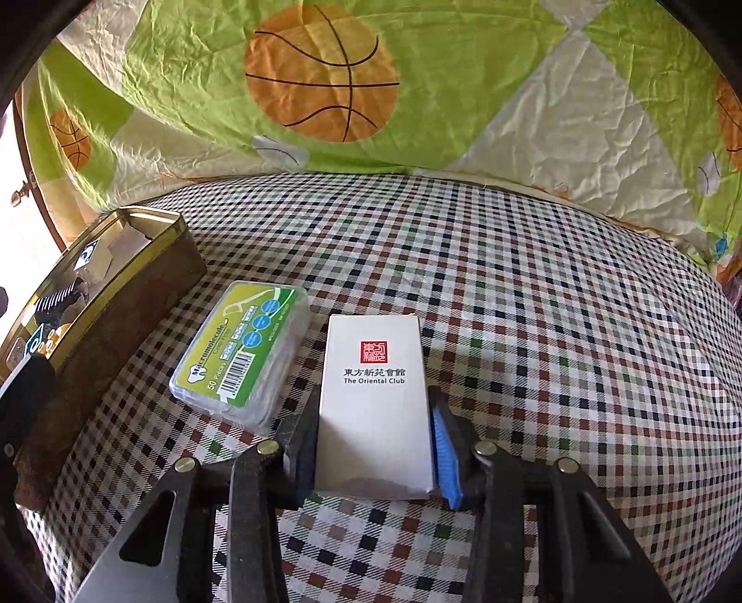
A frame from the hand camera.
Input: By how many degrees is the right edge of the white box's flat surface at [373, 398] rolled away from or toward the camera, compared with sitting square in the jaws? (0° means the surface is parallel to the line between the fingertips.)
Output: toward the camera by 2°
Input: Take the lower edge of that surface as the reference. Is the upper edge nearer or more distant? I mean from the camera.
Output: more distant
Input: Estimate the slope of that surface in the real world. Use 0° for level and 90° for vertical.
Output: 1°
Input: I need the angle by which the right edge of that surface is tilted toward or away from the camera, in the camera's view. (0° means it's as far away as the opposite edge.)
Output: toward the camera by 2°
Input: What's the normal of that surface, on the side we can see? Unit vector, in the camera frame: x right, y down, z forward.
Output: x=-0.03, y=-0.68, z=-0.73
